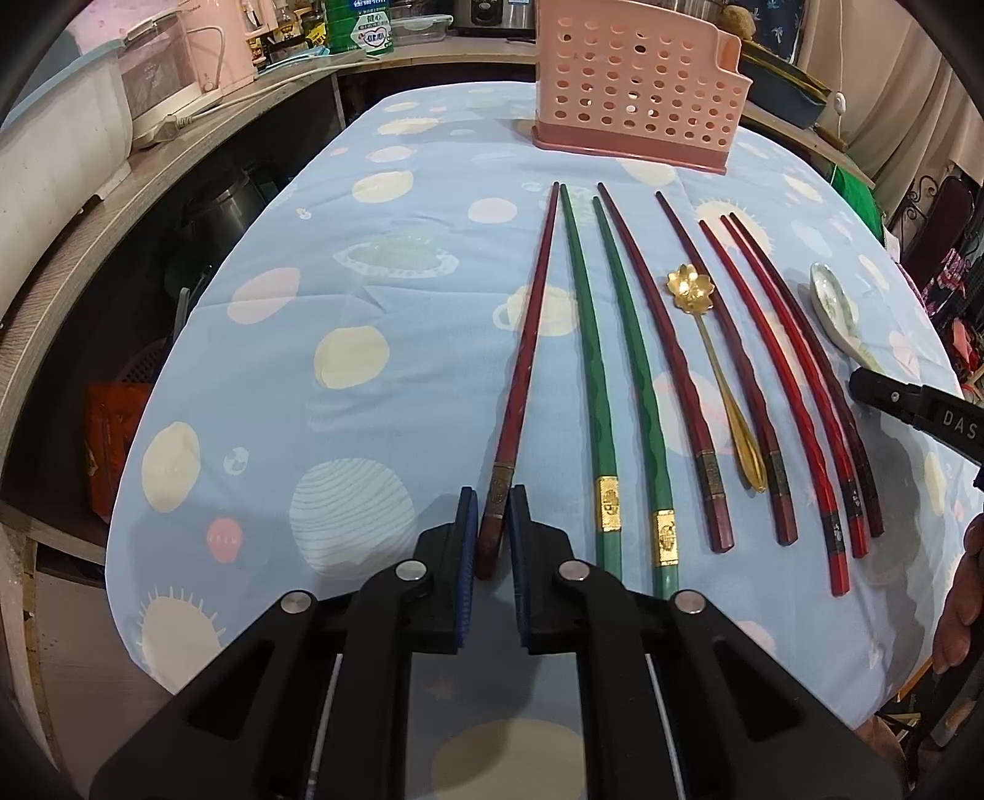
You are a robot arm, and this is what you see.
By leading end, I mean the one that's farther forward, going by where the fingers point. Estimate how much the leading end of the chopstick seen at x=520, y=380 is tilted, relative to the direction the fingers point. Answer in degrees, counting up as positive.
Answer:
46
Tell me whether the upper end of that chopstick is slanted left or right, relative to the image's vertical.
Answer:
right
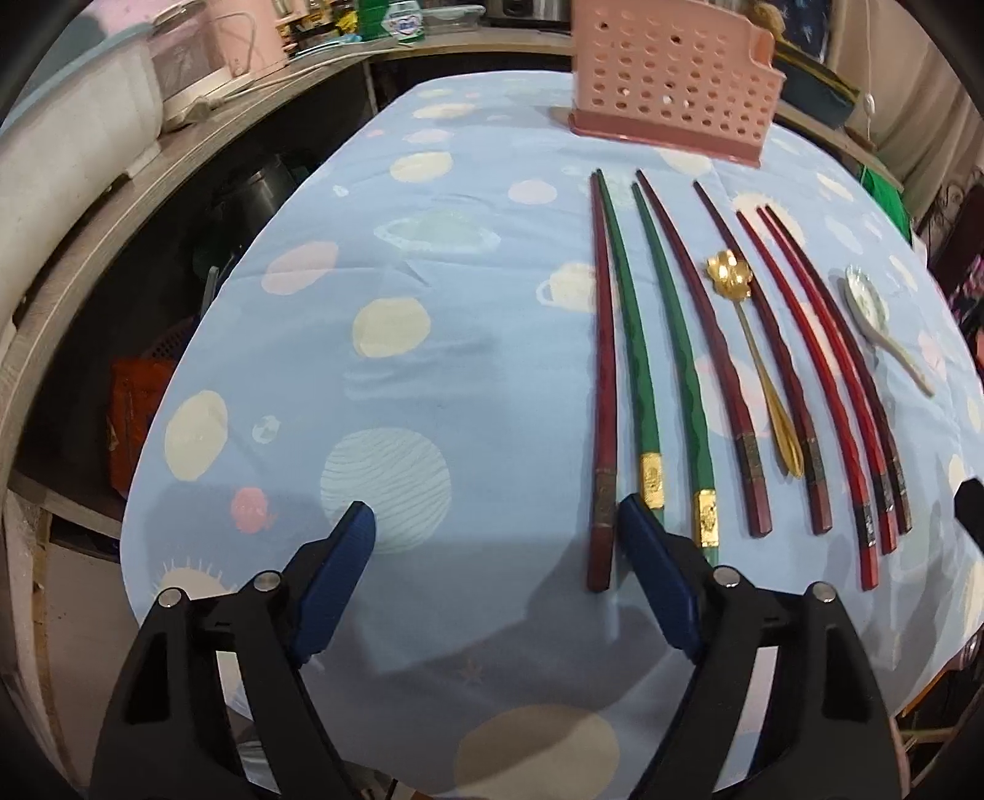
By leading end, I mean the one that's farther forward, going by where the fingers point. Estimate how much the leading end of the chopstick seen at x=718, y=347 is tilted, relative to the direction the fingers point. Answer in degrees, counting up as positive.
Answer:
46
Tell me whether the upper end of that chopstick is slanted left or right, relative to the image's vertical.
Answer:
left
